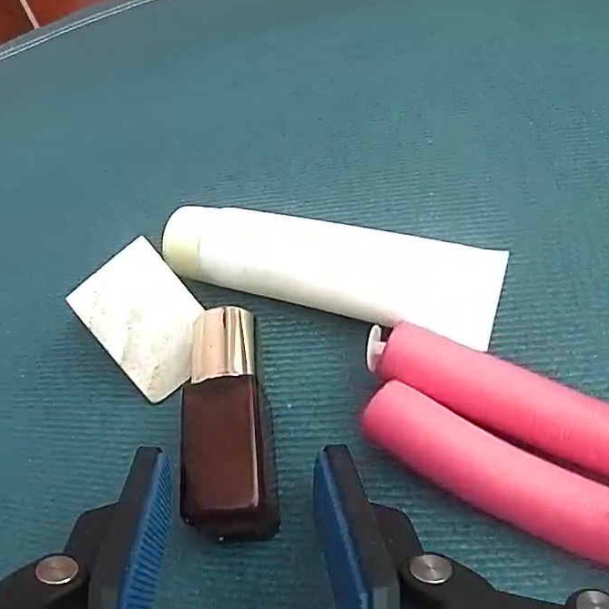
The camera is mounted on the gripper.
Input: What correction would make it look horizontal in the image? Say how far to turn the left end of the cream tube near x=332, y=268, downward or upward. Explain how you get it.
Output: Ends: left x=163, y=237; right x=498, y=303
Result: Turn it 11 degrees downward.
